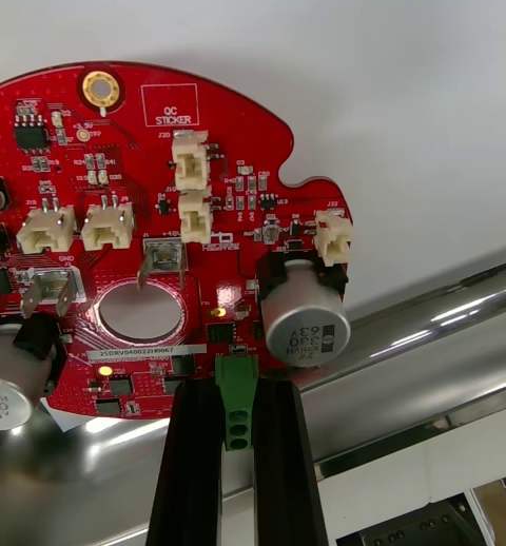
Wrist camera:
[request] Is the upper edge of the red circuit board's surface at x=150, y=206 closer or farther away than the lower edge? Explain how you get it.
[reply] Normal (right, down, forward): x=0.13, y=0.58, z=-0.81
Result: closer
